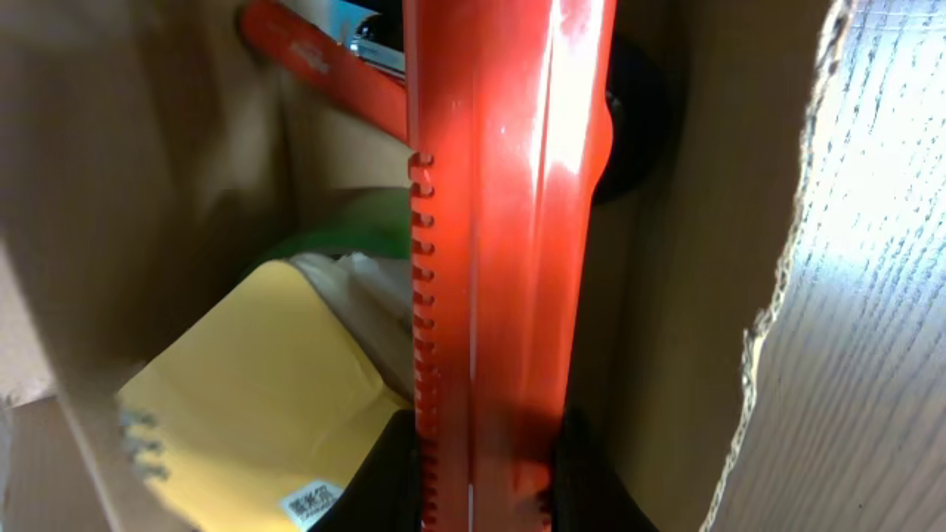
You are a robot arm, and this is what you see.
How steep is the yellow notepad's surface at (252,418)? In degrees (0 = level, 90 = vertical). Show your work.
Normal (right, down, forward): (-0.17, 0.20, -0.97)
Up: (-0.17, 0.39, -0.91)
Result: 11°
